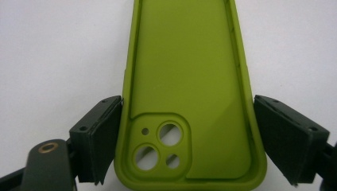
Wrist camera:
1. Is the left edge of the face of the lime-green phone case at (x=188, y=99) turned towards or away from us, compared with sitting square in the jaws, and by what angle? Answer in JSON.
{"direction": "away", "degrees": 1}
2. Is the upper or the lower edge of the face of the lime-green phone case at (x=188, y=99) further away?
the upper edge
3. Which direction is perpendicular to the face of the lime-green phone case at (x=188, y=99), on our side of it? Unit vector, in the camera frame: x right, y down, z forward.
x=-0.02, y=-0.39, z=-0.92
